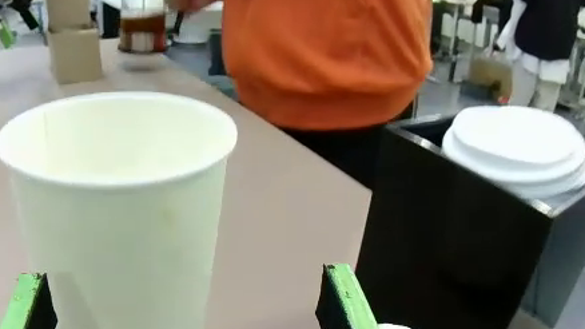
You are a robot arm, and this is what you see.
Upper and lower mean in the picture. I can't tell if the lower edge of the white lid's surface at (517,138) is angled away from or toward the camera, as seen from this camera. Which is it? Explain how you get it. Normal (right, down, forward): [-0.04, -0.89, -0.46]
Result: toward
